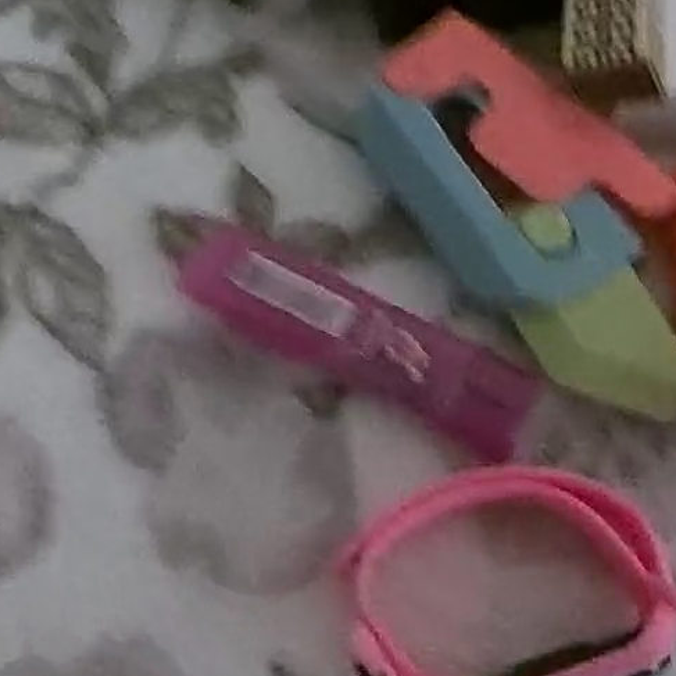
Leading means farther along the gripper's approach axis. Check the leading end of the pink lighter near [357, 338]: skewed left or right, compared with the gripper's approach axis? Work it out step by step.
Ends: left [186, 250]; right [528, 425]
Axis, right to left (right, down, forward): x=-0.87, y=-0.45, z=0.21
Fingers: x=0.00, y=-0.32, z=0.95
Result: left
